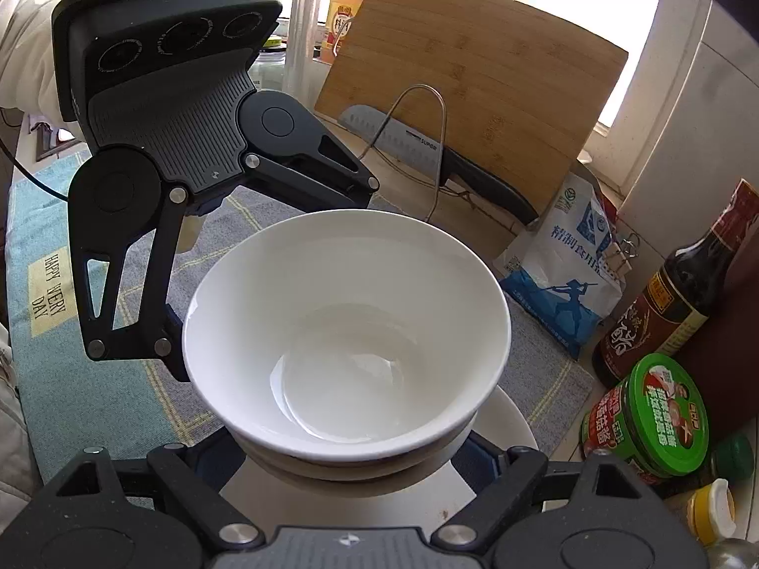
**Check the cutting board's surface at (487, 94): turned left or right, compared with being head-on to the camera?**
Left.

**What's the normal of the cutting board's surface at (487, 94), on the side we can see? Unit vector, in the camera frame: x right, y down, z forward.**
(-0.54, 0.16, -0.82)

